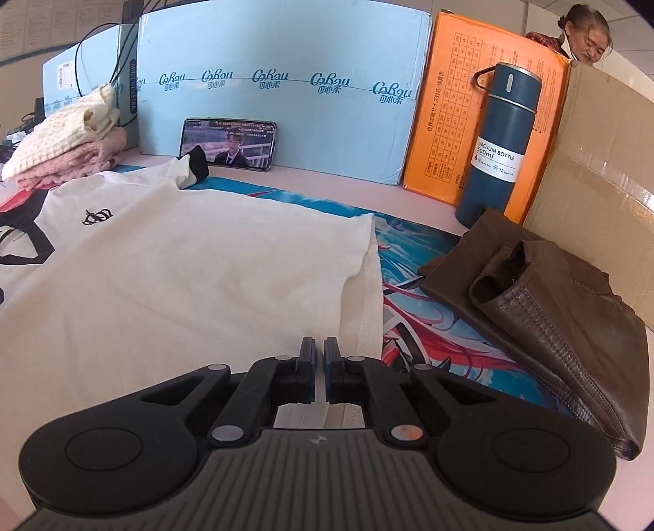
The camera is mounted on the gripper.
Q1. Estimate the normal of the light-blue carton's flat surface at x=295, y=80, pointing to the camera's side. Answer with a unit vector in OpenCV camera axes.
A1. [-0.15, 0.56, -0.82]

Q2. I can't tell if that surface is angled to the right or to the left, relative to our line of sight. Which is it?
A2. To the left

